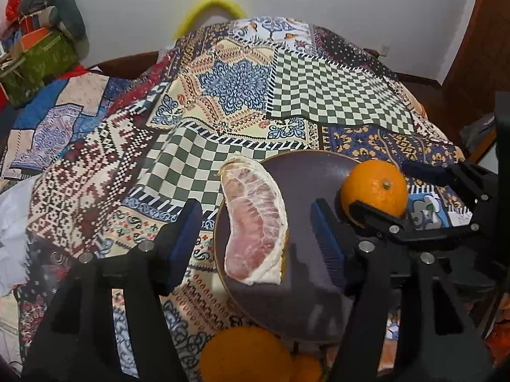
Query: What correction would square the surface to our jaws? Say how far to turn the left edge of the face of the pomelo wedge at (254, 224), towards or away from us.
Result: turn it 2° away from us
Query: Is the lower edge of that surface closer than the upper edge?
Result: yes
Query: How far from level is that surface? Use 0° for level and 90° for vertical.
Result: 9°
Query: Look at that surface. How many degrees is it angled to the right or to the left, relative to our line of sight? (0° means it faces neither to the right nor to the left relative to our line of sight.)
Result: 3° right
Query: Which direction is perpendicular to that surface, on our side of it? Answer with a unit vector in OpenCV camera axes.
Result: [0.04, -0.37, -0.93]
